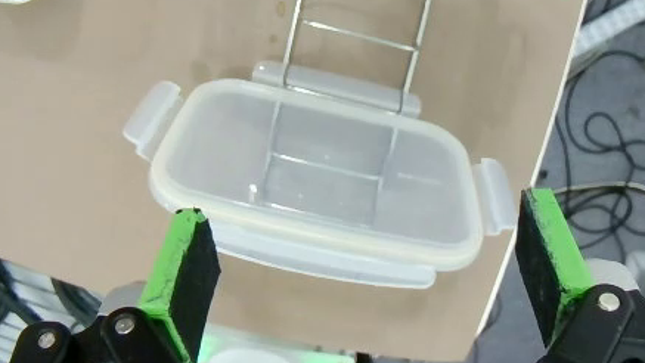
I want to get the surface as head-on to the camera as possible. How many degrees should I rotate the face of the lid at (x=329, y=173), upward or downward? Turn it down by 56 deg
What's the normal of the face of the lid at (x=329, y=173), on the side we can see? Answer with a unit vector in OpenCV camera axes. [0.19, -0.80, -0.56]
